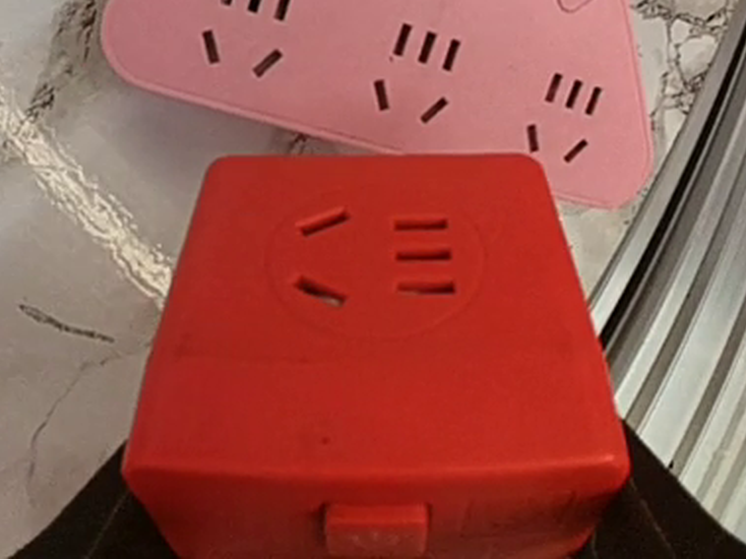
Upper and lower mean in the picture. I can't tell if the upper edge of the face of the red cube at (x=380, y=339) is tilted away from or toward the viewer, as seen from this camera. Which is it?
away
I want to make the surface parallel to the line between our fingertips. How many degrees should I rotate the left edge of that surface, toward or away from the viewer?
turn it away from the viewer by 1°
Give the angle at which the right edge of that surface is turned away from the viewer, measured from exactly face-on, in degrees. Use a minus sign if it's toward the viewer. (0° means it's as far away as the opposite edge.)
1
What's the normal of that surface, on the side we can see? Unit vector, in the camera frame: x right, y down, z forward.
(0.00, -0.69, -0.73)
